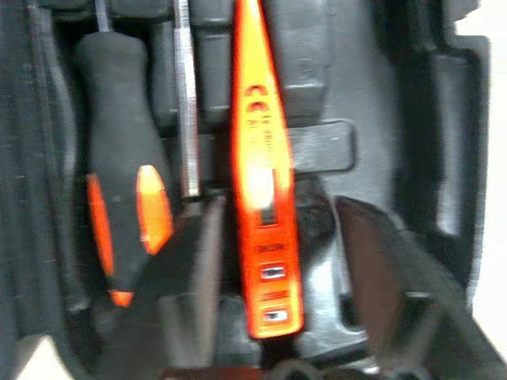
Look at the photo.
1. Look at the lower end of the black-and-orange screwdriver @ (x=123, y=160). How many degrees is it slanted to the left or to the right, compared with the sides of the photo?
6 degrees to the right.
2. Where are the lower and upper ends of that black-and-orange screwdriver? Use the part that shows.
(x=138, y=304) and (x=108, y=0)
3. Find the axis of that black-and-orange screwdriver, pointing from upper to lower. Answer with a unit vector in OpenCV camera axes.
x=0.08, y=1.00, z=0.05
